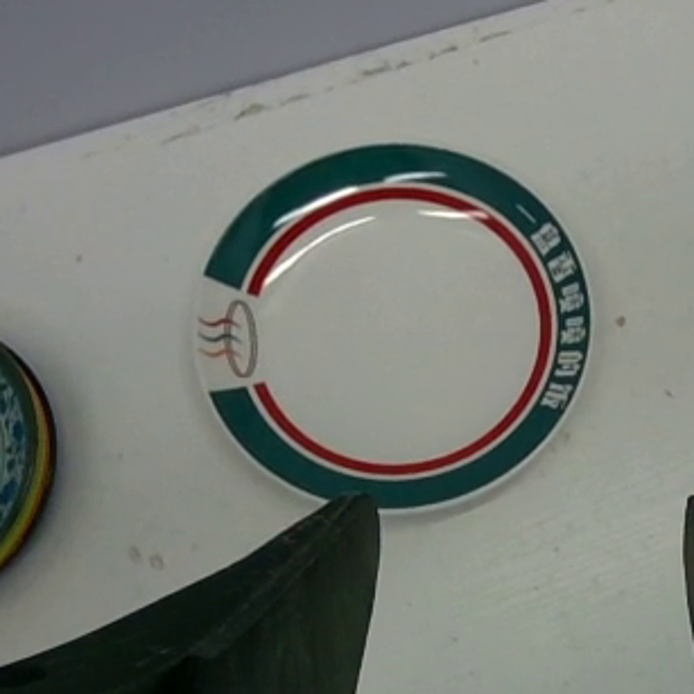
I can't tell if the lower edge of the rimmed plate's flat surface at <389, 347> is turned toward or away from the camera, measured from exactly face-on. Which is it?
Toward
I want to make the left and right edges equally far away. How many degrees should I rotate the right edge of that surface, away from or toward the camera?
Turn it 7° away from the camera
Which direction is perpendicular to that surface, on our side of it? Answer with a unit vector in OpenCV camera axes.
[-0.16, -0.35, -0.92]
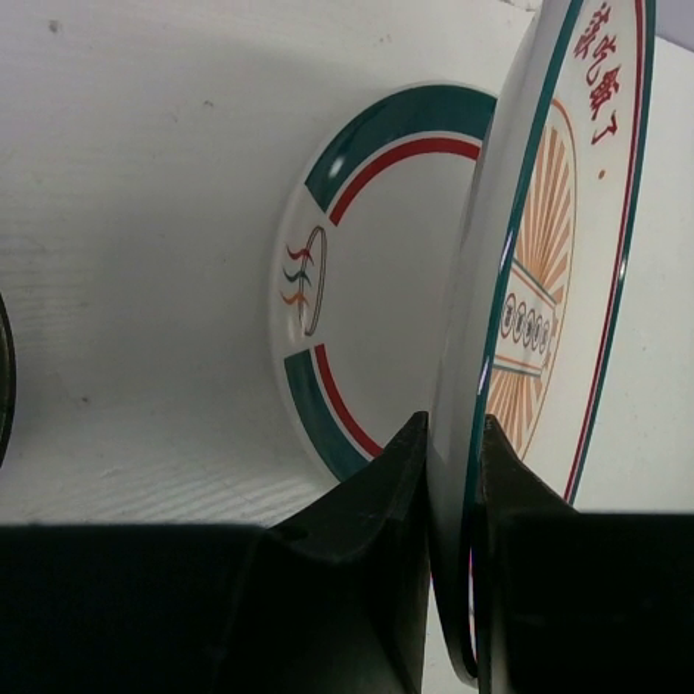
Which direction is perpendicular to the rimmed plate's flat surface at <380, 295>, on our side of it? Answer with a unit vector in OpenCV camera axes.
[0.52, 0.05, -0.85]
